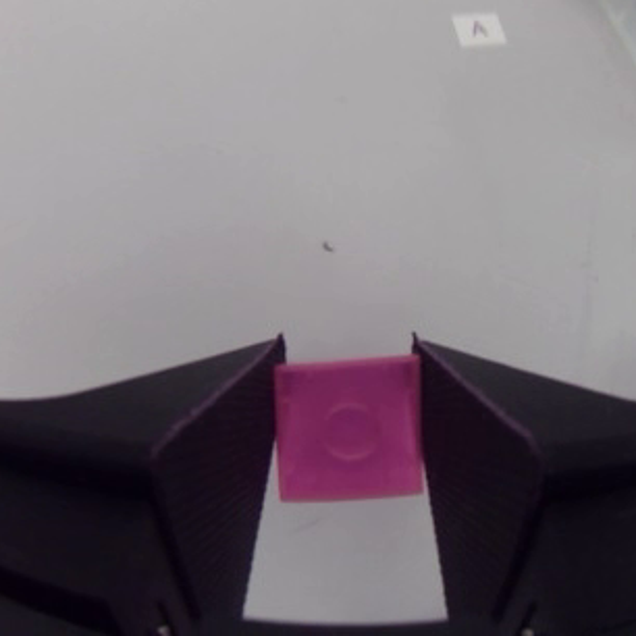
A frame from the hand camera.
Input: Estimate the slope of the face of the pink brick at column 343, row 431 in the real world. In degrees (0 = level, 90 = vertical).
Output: 4°
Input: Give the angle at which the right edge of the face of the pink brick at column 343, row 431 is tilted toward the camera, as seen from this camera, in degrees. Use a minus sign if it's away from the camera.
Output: 2
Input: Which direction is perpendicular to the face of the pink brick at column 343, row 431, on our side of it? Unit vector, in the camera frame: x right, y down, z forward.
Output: [-0.09, -0.01, -1.00]
